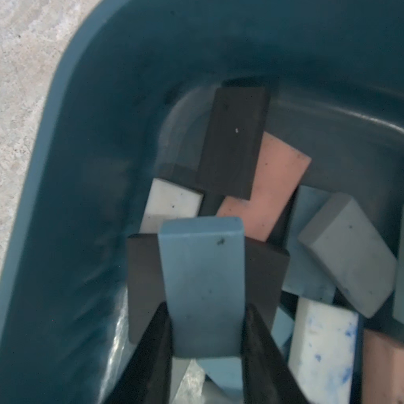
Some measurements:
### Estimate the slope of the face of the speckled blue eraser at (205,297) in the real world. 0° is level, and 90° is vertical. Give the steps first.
Normal (right, down, forward): [-0.04, 0.43, -0.90]
Up: [-0.20, 0.12, -0.97]
Result: 21°

